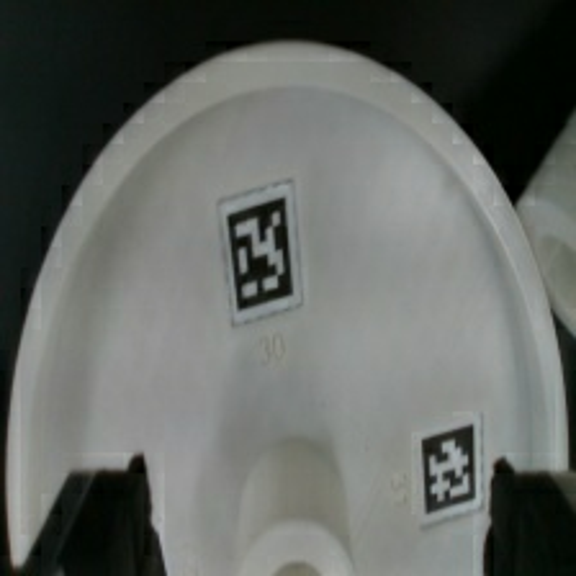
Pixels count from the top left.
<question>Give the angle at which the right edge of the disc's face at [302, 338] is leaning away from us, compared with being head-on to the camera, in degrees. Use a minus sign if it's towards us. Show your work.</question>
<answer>Normal (right, down, forward): (0.05, 0.34, -0.94)
Result: 5</answer>
